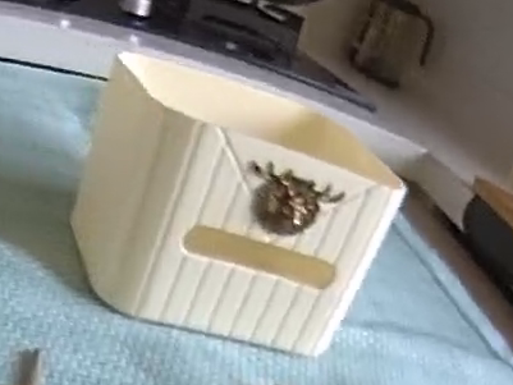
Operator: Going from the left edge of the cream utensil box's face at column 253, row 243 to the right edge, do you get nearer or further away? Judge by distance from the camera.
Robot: Further away.
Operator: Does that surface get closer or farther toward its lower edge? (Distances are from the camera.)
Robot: Farther.
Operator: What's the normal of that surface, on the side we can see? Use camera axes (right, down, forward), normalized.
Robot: x=0.31, y=0.43, z=-0.85
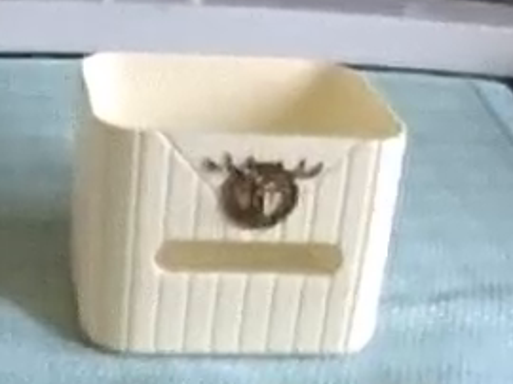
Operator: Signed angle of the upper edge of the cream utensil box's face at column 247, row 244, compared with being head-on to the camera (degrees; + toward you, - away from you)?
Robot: 27
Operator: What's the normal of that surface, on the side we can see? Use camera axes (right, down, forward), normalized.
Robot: x=0.20, y=0.41, z=-0.89
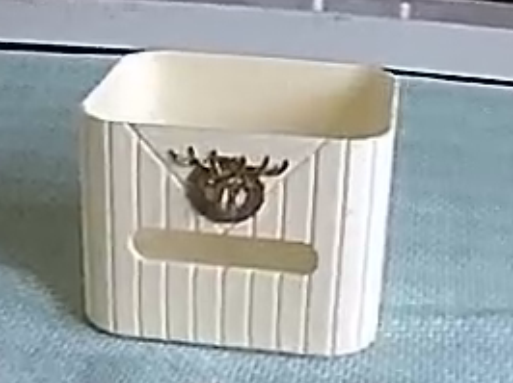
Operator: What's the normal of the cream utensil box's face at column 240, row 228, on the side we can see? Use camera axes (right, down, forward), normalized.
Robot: x=-0.15, y=0.40, z=-0.91
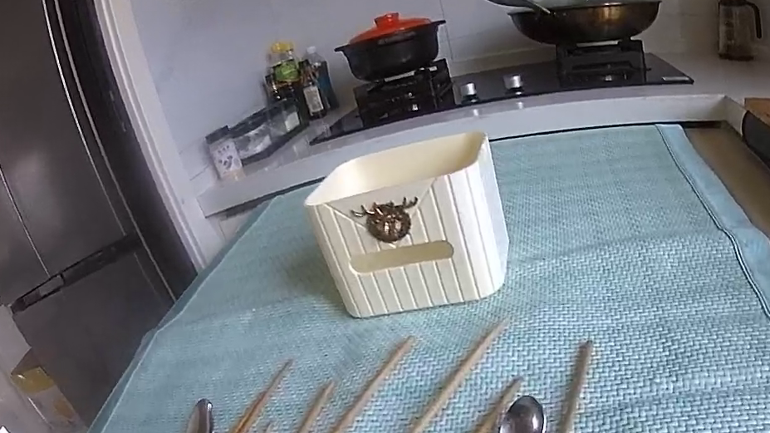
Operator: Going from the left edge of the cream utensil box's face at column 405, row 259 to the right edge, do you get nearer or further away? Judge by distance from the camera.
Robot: Nearer.
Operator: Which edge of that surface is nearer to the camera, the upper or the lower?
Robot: The upper edge.
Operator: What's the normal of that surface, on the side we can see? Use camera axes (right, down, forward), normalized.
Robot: x=-0.25, y=0.43, z=-0.87
